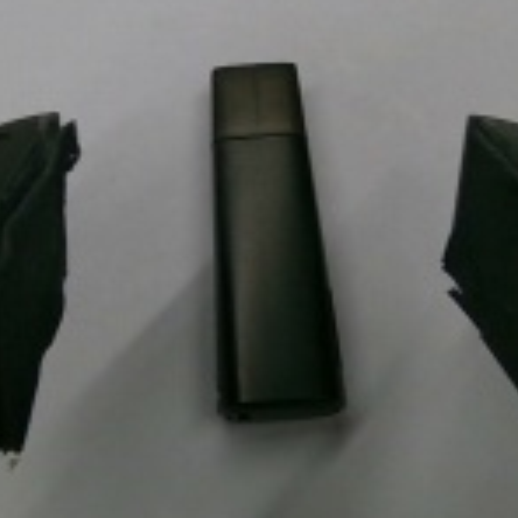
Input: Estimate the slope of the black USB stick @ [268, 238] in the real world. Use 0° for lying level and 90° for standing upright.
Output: 1°.
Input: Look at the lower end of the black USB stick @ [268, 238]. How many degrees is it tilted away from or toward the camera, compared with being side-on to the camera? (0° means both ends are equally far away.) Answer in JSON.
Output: {"direction": "toward", "degrees": 25}
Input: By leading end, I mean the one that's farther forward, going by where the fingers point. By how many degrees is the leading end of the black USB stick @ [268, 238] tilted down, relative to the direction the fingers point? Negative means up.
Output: -43
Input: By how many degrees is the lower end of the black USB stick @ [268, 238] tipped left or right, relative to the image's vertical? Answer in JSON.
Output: {"direction": "right", "degrees": 6}
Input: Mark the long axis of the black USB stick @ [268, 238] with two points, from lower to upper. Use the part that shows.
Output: [288, 418] and [248, 65]
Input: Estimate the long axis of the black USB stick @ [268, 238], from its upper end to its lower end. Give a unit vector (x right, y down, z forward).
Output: x=0.09, y=0.92, z=-0.38
